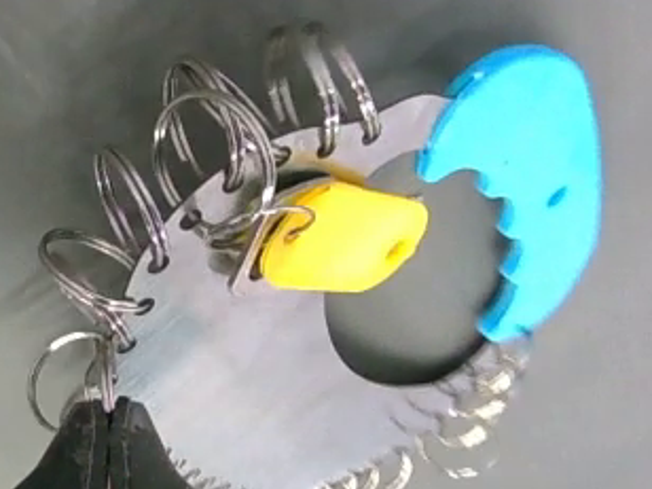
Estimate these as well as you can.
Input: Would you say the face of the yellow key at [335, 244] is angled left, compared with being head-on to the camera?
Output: no
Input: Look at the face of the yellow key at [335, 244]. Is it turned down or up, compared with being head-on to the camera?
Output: down
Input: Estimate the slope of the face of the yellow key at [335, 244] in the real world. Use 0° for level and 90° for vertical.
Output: 11 degrees
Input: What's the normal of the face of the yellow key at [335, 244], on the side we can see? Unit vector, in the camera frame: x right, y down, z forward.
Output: [0.63, 0.55, -0.55]
